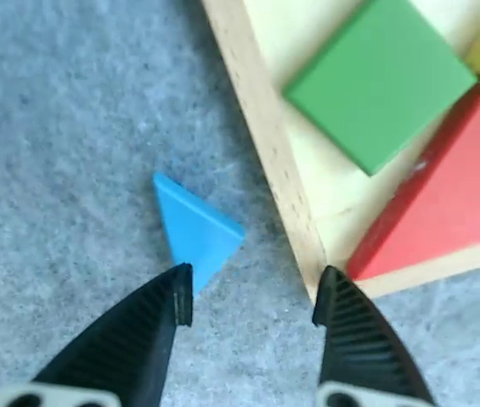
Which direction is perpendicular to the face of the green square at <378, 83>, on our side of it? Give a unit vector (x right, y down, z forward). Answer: [0.03, 0.43, -0.90]
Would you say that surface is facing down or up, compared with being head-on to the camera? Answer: Down
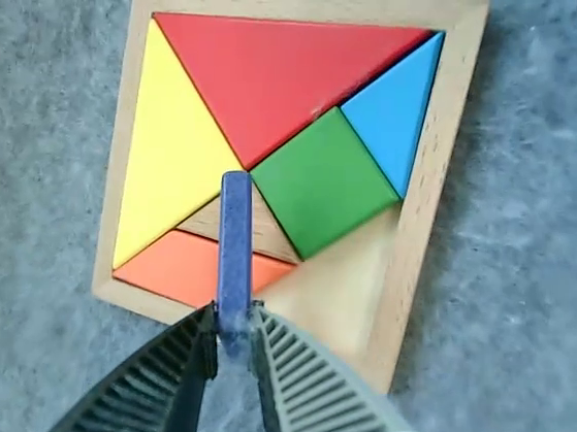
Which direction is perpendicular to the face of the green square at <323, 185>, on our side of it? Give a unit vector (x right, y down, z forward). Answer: [-0.32, -0.01, -0.95]
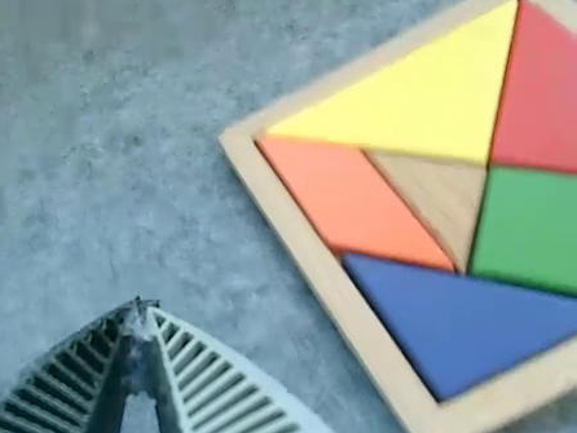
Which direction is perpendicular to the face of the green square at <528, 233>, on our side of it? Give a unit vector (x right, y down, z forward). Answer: [-0.09, -0.49, -0.87]
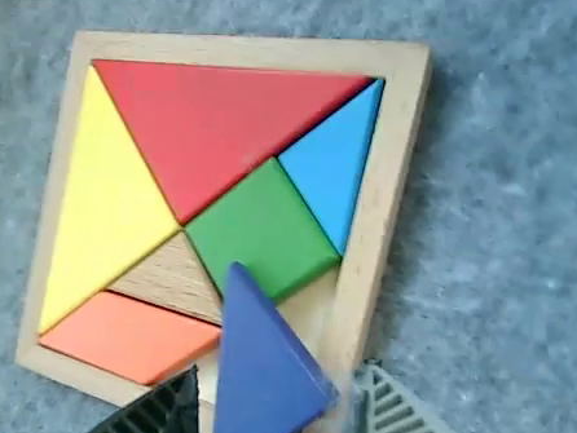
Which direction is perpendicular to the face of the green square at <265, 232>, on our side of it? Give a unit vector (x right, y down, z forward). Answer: [-0.33, -0.17, -0.93]
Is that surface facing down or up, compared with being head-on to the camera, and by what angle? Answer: 9° up
